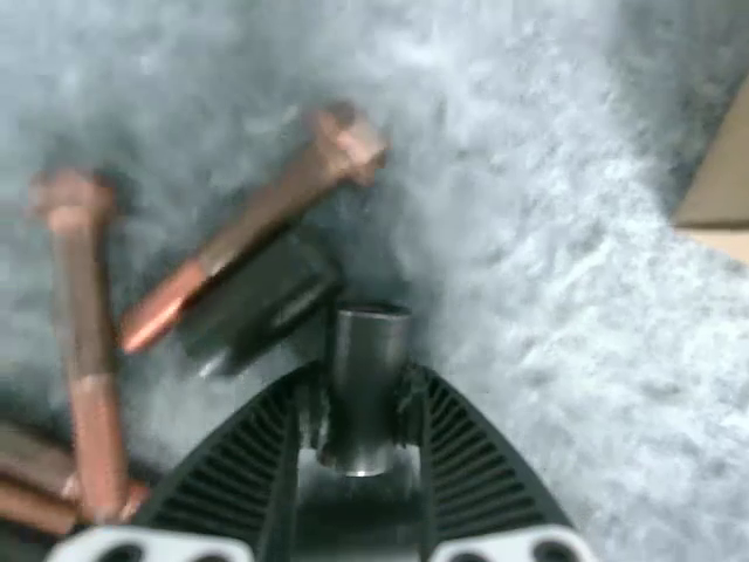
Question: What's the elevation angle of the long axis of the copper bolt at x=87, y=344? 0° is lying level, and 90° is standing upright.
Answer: 5 degrees.

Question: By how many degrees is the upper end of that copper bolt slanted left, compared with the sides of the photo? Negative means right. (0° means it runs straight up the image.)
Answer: 6

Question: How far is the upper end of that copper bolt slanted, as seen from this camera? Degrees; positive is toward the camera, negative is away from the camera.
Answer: 5

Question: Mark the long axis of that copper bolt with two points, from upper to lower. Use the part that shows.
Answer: x=68, y=170 and x=108, y=522

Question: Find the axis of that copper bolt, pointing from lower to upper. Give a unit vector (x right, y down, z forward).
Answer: (-0.10, -1.00, -0.03)

